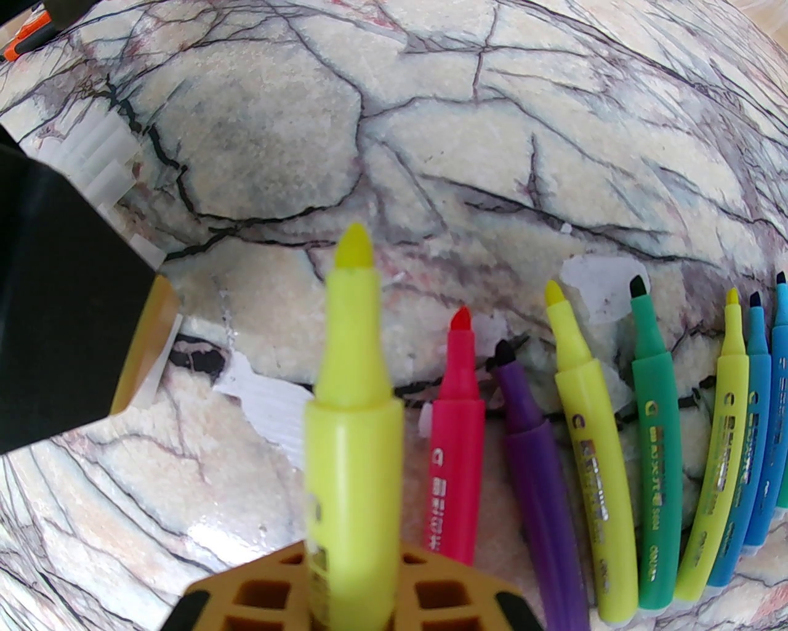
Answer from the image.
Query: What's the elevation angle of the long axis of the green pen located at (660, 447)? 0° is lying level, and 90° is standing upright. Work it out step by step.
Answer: Ends: lower (646, 615); upper (636, 276)
Axis, upper to lower (right, down, forward): [0.12, 0.97, -0.21]
Up: [-0.04, -0.19, -0.98]
Result: 1°
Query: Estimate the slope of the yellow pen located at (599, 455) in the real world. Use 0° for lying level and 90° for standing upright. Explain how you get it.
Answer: Ends: upper (547, 282); lower (620, 625)
Axis, lower to upper (right, down, forward): [-0.29, -0.93, 0.22]
Up: [-0.04, -0.19, -0.98]
Result: 2°
